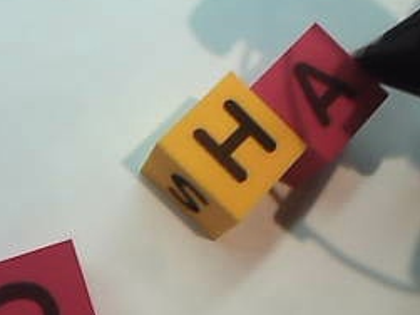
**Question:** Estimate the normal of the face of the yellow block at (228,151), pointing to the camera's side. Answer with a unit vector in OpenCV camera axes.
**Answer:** [0.18, -0.16, -0.97]

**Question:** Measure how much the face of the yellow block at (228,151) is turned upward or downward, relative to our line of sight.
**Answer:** up by 10 degrees

